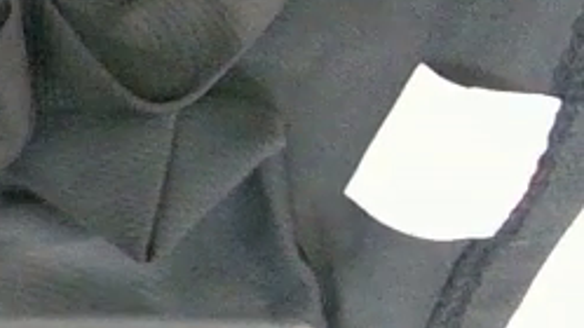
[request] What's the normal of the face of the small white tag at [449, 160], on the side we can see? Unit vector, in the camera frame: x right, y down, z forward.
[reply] [0.10, 0.67, -0.74]
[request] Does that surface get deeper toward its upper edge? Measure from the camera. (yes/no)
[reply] No.
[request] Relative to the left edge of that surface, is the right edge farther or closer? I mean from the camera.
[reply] Farther.
